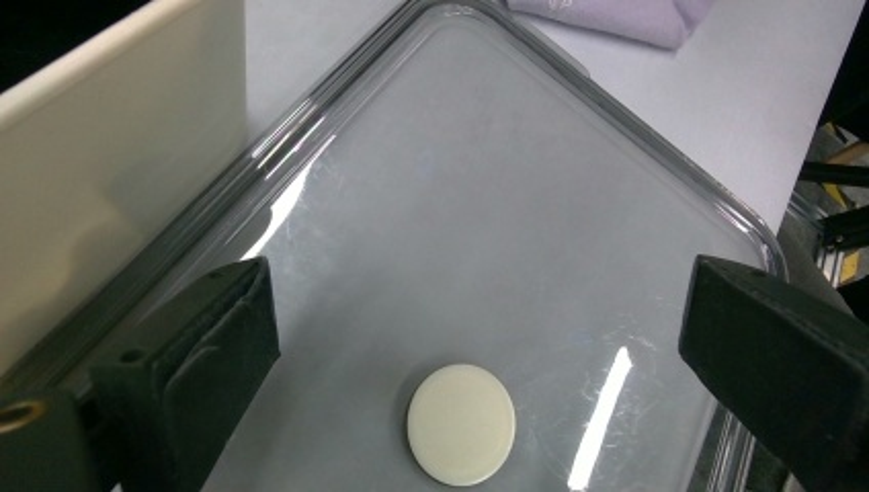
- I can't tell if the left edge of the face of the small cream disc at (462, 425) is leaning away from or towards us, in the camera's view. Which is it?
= towards us
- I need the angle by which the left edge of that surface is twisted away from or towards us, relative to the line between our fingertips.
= 18° towards us
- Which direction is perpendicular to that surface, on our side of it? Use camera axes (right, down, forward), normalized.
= (0.31, -0.28, -0.91)
